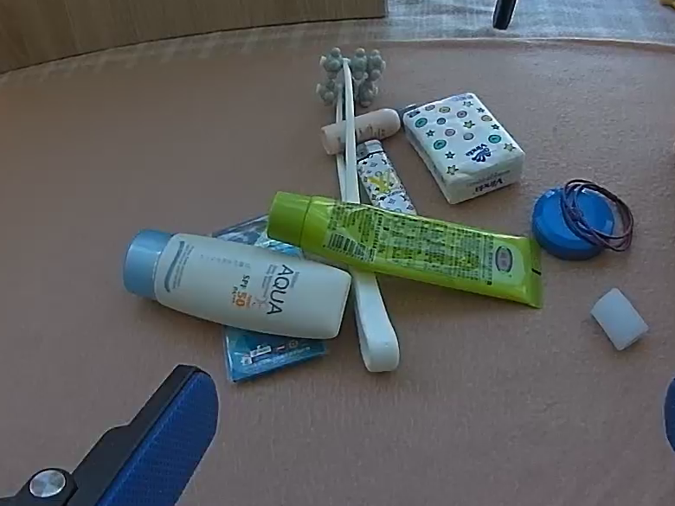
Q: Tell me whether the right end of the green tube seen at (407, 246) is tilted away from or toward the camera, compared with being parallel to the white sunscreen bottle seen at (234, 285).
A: Away
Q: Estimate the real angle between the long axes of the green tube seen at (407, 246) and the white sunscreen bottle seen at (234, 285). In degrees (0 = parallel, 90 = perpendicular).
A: 20°
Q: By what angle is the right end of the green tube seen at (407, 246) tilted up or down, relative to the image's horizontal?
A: 13° down
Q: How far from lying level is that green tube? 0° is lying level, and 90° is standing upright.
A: 19°
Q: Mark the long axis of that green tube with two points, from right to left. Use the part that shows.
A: (547, 277) and (269, 213)
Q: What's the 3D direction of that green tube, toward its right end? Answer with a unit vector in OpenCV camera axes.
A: (0.97, 0.23, 0.01)
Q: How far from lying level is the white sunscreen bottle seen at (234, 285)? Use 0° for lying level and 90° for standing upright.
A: 1°
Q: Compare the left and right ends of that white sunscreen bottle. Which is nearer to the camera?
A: Right
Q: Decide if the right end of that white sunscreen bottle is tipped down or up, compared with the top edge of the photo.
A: Down
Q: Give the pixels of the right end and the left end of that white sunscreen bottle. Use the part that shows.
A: (345, 309) and (124, 258)
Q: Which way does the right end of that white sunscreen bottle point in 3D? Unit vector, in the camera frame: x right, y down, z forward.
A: (0.93, 0.16, -0.33)
